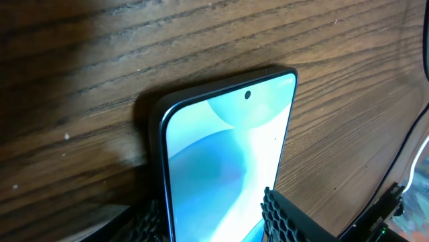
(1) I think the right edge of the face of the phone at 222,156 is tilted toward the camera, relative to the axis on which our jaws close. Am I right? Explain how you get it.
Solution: Normal (right, down, forward): (0.59, 0.38, -0.71)
Line between the fingertips: (1.00, 0.01, 0.00)
Result: Nope
